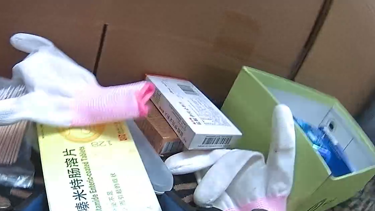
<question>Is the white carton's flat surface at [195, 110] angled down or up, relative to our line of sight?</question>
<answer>Up</answer>
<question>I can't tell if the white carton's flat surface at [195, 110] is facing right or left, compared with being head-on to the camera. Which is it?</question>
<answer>Right</answer>
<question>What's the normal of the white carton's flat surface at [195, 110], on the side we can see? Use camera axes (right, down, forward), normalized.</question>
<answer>[0.38, -0.84, -0.39]</answer>
